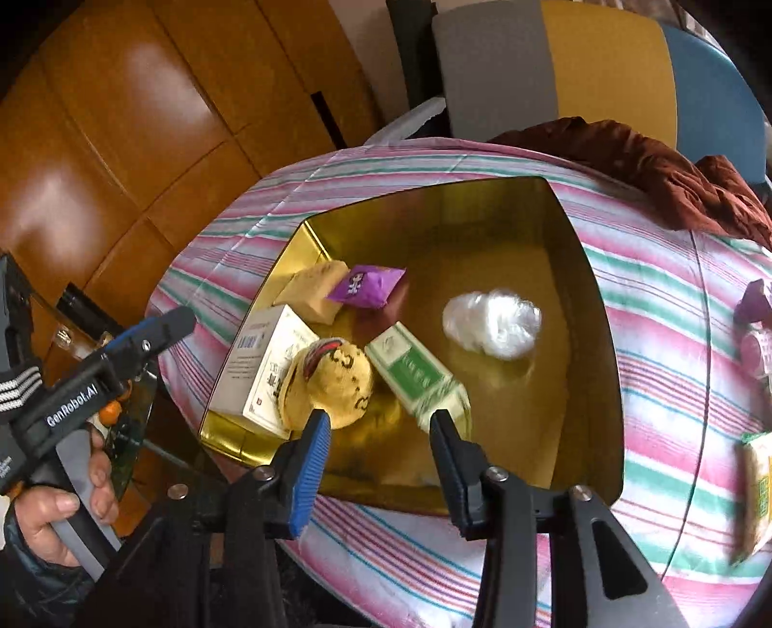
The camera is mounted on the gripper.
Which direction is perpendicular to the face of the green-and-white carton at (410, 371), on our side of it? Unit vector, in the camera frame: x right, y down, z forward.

(-0.35, -0.62, -0.70)

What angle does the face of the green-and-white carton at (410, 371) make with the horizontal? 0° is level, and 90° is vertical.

2 degrees

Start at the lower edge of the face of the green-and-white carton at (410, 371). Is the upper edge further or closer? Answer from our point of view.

further

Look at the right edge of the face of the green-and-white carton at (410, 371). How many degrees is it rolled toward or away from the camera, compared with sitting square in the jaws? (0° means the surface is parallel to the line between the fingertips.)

toward by 21 degrees

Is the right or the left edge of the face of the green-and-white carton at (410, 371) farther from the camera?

left

